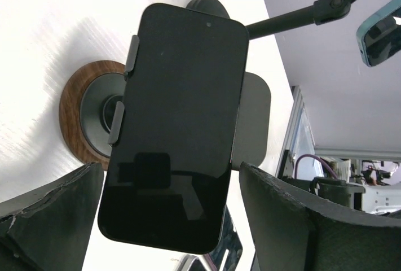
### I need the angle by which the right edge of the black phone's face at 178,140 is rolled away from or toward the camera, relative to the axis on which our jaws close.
away by 6°

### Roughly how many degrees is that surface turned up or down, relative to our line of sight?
up by 9°

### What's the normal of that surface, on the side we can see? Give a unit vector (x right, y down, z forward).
x=0.21, y=-0.18, z=-0.96

